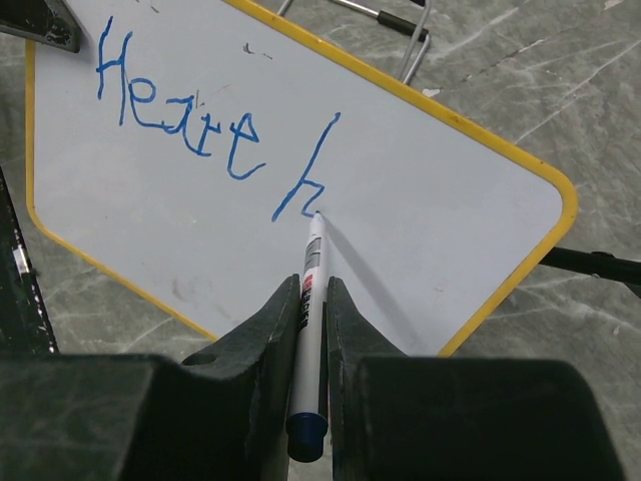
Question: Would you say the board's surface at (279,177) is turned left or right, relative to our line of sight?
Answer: Left

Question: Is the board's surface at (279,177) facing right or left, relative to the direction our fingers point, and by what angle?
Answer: 19° left

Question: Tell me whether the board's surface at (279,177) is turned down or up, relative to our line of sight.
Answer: Down

